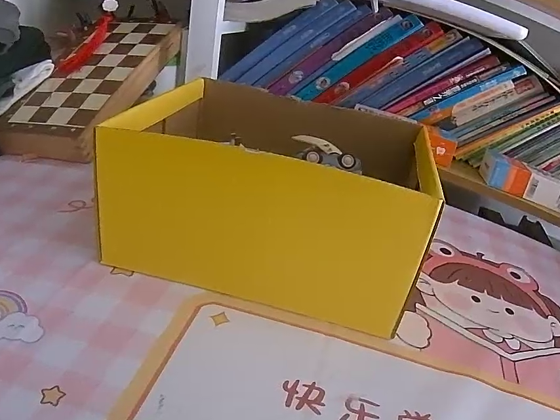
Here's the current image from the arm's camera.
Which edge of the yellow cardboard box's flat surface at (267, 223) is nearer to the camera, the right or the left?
the right edge
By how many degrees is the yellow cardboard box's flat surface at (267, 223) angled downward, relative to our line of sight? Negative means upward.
26
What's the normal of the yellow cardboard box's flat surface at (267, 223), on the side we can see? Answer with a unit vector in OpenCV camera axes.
(-0.22, 0.40, -0.89)
